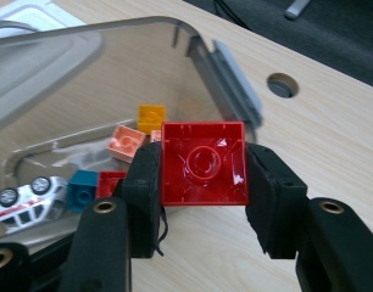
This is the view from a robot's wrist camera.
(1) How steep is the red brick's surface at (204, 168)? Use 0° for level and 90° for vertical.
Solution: 14°.
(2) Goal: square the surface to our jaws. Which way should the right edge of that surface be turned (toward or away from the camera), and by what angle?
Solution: Turn it away from the camera by 2°.
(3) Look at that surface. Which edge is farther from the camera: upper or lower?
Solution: Upper.
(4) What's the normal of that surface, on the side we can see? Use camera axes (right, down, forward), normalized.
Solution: [-0.01, -0.29, -0.96]
